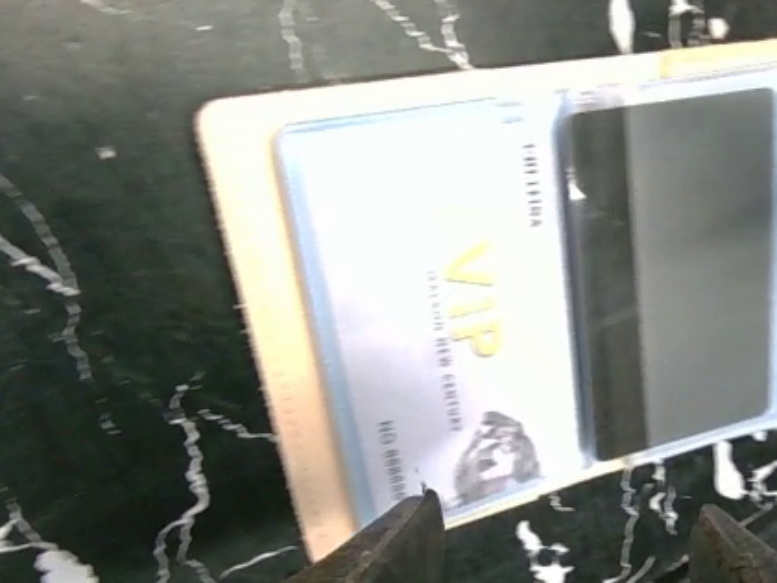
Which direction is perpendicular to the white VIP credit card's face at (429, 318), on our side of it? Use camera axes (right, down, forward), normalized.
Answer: x=0.28, y=0.21, z=-0.94
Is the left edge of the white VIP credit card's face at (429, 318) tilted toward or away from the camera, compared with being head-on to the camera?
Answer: toward
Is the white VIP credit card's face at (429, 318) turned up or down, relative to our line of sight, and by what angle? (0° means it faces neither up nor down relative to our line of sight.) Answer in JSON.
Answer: {"direction": "down", "degrees": 15}
